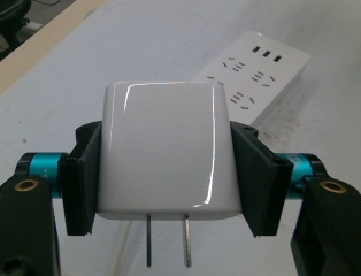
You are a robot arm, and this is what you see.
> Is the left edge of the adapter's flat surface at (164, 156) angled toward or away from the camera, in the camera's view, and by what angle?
2 degrees toward the camera.
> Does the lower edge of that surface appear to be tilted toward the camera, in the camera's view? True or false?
True.
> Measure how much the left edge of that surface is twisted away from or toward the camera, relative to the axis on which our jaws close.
4 degrees away from the camera.
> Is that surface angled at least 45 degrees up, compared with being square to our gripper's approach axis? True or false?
False.
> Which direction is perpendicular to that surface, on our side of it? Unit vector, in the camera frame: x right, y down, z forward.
[0.08, -0.33, -0.94]
